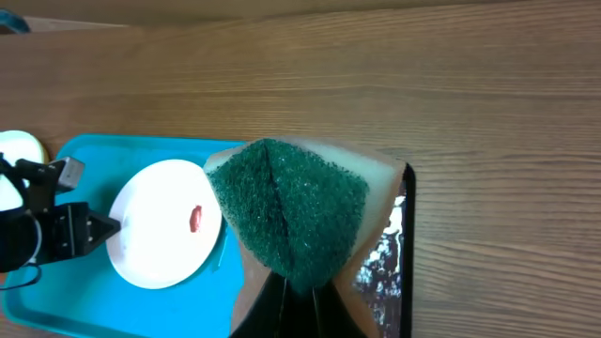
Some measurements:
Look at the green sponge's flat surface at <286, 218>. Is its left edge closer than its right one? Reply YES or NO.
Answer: NO
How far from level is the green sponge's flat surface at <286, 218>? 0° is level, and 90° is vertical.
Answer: 19°
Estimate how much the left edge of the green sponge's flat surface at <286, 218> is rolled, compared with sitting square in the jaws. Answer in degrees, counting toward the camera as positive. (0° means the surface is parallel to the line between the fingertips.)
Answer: -10
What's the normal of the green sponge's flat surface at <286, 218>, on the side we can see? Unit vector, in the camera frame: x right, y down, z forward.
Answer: (-0.16, -0.01, -0.99)
